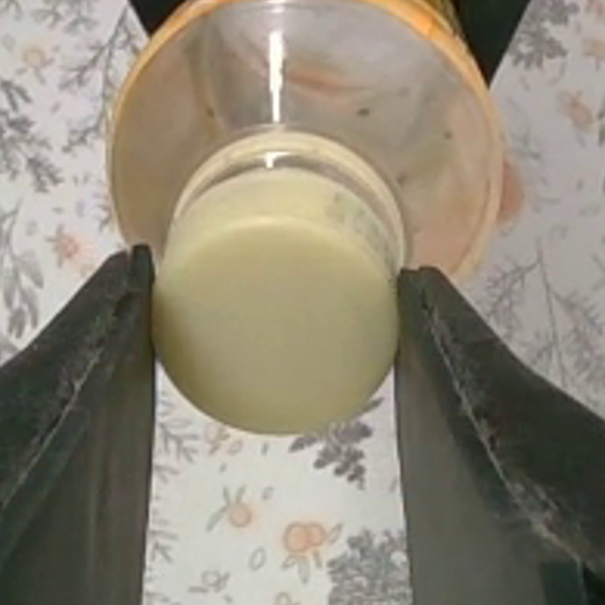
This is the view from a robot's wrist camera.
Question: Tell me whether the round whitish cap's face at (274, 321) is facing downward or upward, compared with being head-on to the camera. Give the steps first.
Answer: Normal (right, down, forward): [0.01, 0.42, -0.91]
Result: Downward

